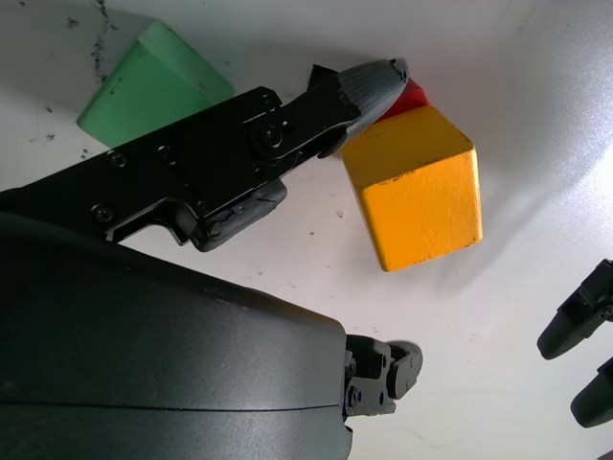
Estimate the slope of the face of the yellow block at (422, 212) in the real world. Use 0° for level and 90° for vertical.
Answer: 2 deg
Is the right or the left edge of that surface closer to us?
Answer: the left edge
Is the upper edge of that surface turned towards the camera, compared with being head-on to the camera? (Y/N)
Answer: Y
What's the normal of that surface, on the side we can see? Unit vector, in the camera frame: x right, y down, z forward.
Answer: x=0.08, y=0.57, z=-0.82
